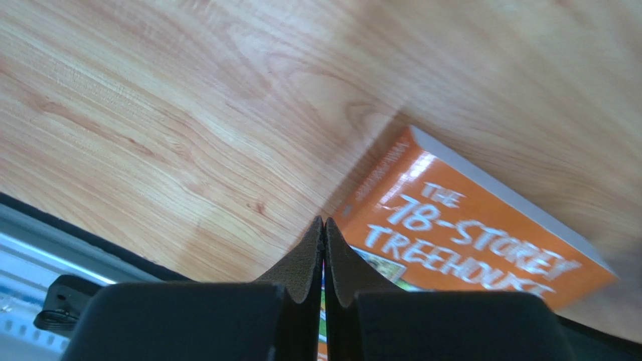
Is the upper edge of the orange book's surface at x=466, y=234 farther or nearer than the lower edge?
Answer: nearer
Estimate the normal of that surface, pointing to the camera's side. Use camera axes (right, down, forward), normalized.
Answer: [-0.06, 0.50, -0.86]
